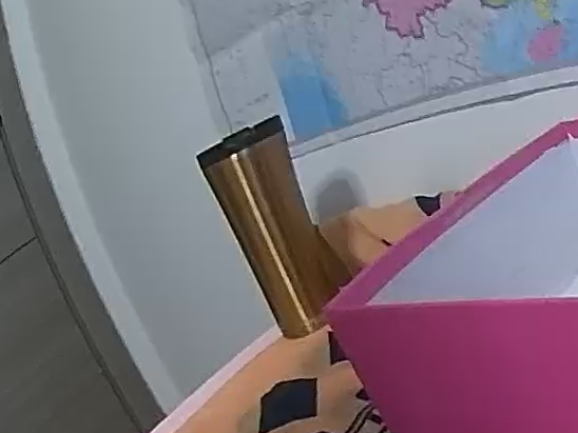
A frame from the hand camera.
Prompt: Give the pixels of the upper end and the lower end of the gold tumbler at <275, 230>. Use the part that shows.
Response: <231, 134> and <324, 325>

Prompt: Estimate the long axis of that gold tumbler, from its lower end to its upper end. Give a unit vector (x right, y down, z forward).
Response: (-0.45, -0.86, -0.23)

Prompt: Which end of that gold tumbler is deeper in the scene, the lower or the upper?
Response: the lower end

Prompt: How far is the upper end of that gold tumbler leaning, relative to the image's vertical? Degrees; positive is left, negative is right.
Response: 26

